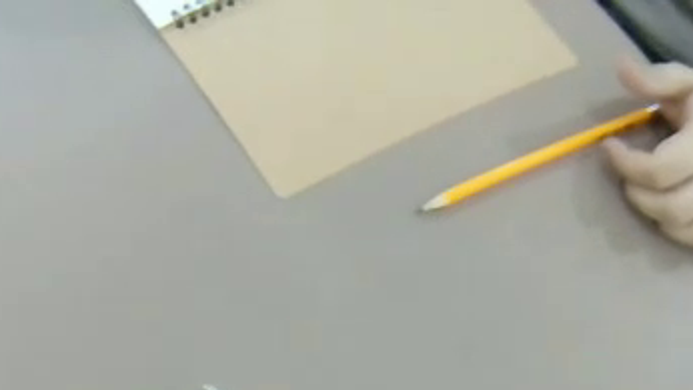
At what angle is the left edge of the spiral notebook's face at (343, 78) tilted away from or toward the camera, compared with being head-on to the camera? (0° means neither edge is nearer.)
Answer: toward the camera by 5 degrees
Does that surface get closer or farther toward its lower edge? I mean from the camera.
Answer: closer
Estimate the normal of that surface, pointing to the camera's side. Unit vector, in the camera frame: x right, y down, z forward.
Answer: x=0.07, y=-0.45, z=-0.89
